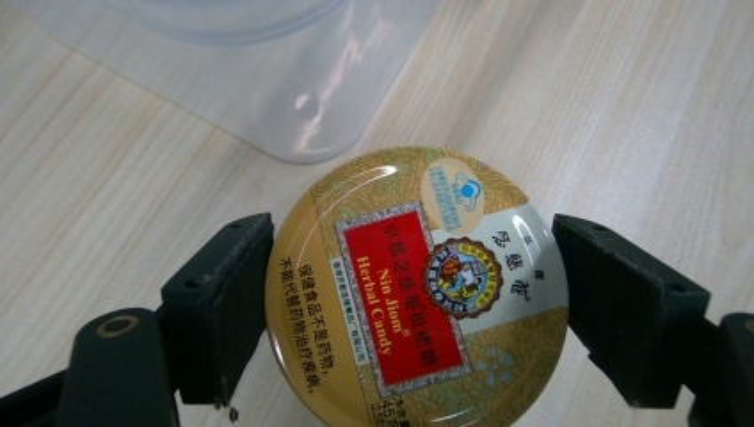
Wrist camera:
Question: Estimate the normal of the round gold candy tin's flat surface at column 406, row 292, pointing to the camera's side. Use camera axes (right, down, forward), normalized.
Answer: (0.00, -0.14, -0.99)

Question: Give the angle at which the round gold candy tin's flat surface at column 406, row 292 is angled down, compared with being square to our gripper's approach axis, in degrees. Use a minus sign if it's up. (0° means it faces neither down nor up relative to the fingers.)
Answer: -27

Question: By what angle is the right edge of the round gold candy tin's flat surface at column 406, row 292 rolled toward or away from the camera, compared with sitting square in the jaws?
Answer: 0°

